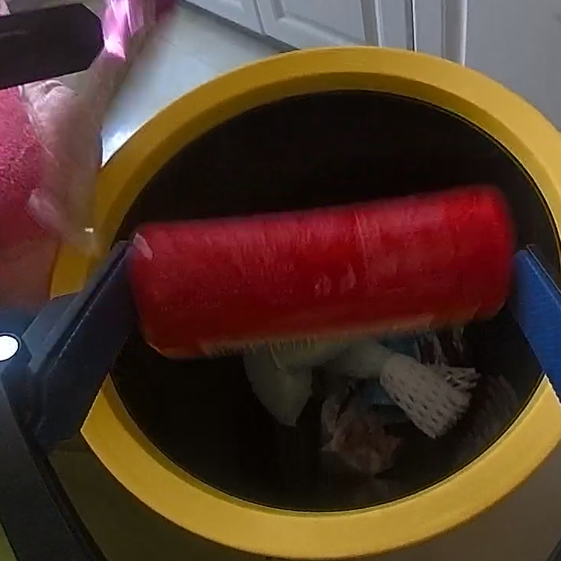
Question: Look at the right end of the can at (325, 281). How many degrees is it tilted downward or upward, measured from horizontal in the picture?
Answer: upward by 8 deg

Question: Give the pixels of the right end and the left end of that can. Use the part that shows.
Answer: (517, 244) and (131, 300)

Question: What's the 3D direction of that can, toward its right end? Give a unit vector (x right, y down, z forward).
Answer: x=0.98, y=-0.13, z=-0.12

